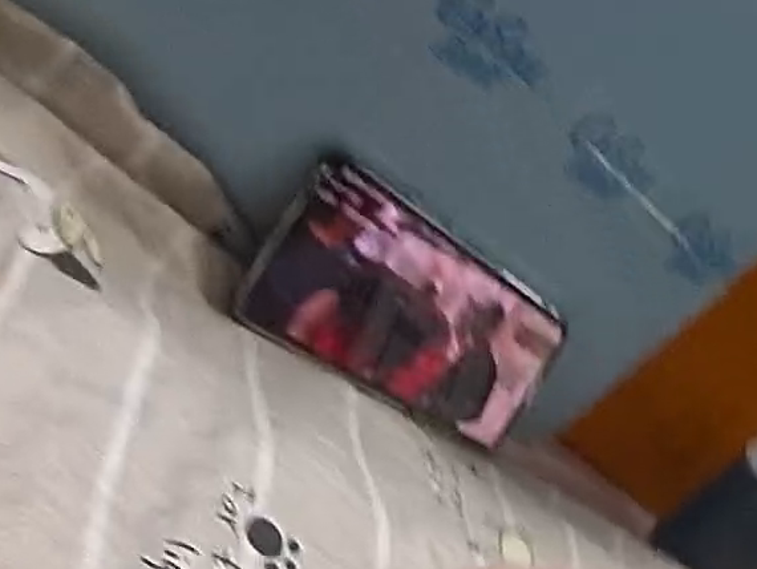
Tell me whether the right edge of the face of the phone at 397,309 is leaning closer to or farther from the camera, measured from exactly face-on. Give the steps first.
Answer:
Normal (right, down, forward): x=0.50, y=0.23, z=-0.83
Result: Farther.
